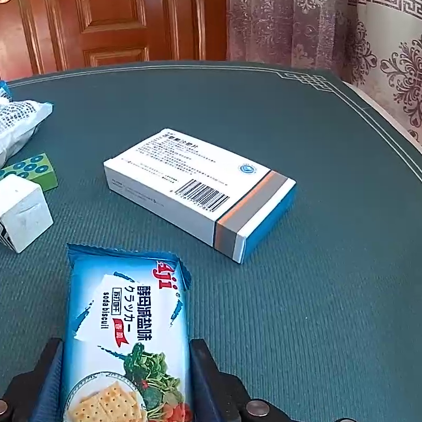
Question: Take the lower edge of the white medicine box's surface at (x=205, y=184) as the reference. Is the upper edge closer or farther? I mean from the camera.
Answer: Farther

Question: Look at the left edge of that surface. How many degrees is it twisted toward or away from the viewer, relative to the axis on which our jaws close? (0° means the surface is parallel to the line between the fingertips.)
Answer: 7° away from the viewer

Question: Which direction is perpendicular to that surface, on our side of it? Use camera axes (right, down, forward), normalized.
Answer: x=0.08, y=-0.75, z=-0.66

